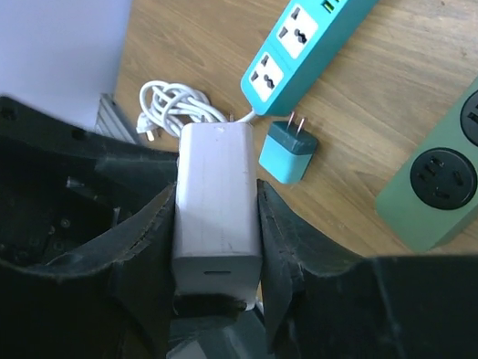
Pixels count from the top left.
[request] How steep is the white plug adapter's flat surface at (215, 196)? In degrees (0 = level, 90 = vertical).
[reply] 63°.
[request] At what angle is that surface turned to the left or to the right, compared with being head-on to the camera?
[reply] 3° left.
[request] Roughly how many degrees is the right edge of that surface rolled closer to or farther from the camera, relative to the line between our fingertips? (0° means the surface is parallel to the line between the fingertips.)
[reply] 0°.
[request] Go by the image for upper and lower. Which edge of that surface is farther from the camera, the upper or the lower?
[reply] Upper.
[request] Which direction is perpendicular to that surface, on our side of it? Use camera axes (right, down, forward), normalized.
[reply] [0.01, -0.57, -0.82]
